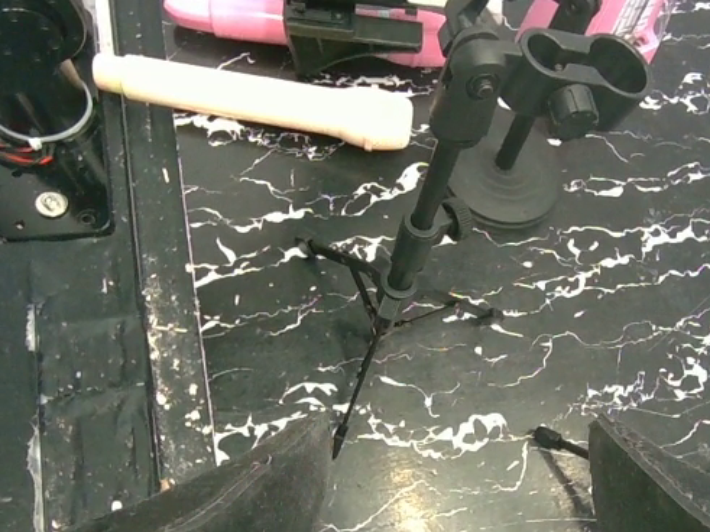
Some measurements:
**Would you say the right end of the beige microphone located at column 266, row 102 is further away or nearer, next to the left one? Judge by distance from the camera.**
Nearer

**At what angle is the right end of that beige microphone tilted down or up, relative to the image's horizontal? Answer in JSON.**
{"direction": "down", "degrees": 10}

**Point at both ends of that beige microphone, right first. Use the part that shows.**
column 411, row 128 and column 93, row 71

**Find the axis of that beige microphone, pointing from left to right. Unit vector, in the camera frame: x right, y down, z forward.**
x=0.99, y=0.14, z=-0.07

